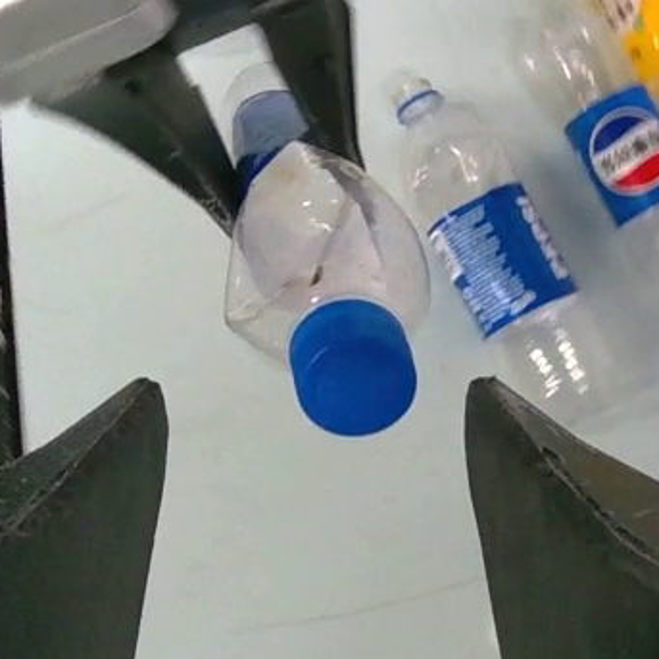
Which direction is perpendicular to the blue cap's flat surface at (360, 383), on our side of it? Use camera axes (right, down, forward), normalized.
x=0.10, y=0.36, z=-0.93
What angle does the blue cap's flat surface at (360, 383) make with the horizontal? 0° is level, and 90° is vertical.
39 deg
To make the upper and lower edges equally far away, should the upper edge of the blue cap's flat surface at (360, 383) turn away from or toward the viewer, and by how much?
Turn it away from the viewer by 25 deg
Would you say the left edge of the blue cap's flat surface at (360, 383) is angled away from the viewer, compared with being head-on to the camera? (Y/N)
N
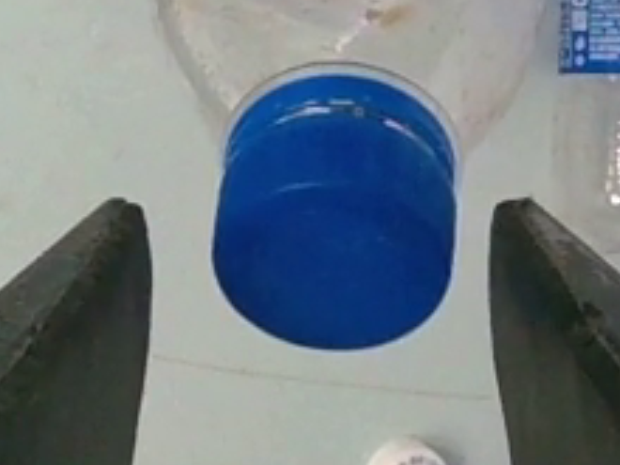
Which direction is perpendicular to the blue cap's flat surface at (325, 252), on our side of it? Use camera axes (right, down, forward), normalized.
x=0.08, y=0.59, z=-0.81
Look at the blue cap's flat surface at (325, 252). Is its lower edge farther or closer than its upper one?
Farther
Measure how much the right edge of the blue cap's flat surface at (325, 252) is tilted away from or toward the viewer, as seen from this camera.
Away from the viewer by 7 deg
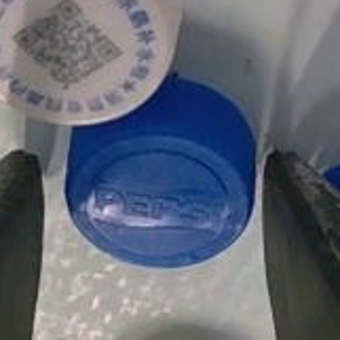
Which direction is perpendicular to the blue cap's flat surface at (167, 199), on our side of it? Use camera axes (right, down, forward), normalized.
x=-0.01, y=0.56, z=-0.83
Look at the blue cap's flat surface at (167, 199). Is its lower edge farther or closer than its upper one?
Farther
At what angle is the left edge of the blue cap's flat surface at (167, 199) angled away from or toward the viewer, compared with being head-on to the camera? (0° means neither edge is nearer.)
Away from the viewer by 1 deg
